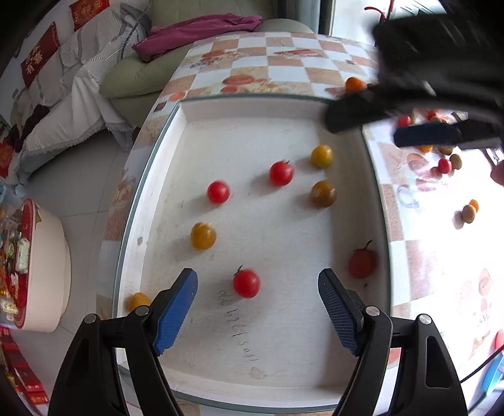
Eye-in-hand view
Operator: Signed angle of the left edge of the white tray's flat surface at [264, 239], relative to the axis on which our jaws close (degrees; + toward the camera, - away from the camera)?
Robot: -4
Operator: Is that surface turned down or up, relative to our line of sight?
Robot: up
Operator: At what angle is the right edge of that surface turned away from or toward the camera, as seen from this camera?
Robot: 1 degree toward the camera
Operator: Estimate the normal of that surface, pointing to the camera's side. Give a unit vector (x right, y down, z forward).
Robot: x=-0.08, y=-0.42, z=-0.90
